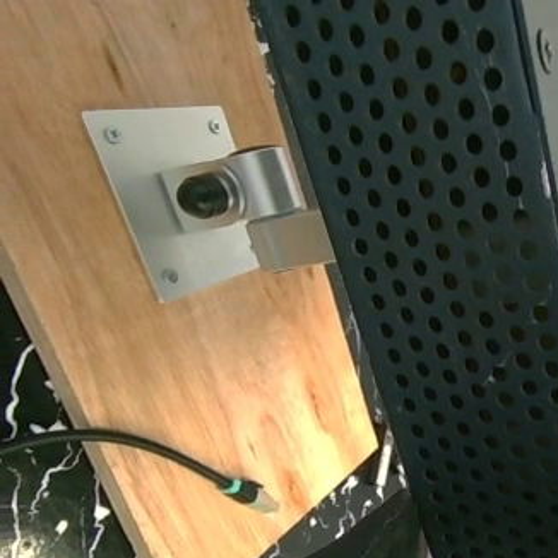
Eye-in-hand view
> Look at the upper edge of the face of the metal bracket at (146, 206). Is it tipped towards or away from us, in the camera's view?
Away
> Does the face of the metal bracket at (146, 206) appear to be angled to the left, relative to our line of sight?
No
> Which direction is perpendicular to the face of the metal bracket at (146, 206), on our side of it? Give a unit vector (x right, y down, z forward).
(0.76, -0.15, -0.63)
